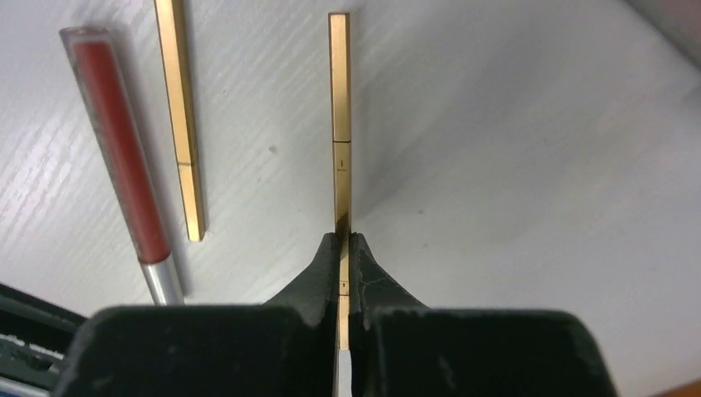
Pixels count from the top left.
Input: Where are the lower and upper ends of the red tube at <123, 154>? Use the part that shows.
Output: <158, 262> and <81, 27>
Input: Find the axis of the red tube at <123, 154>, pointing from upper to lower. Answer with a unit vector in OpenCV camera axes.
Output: [-0.05, 0.83, 0.55]
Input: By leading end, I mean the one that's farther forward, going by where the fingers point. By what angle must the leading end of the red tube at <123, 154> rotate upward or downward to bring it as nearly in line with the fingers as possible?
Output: turn it down by 73 degrees
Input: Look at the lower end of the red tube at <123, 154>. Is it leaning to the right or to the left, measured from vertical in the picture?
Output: right
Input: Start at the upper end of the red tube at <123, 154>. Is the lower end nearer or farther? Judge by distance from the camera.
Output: farther
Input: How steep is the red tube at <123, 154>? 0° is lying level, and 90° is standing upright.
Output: 2 degrees
